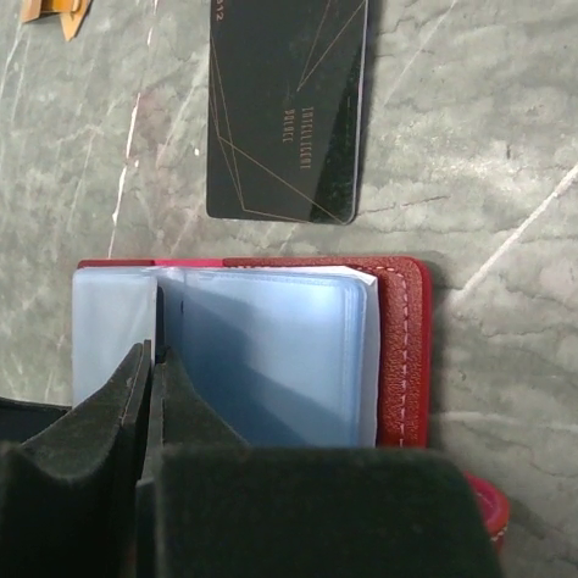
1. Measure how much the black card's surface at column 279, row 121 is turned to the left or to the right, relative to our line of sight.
44° left
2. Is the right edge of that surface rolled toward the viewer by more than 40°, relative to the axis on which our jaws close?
yes
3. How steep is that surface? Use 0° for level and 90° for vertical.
3°
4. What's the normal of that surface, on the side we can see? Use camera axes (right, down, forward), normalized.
(-0.68, 0.07, -0.73)
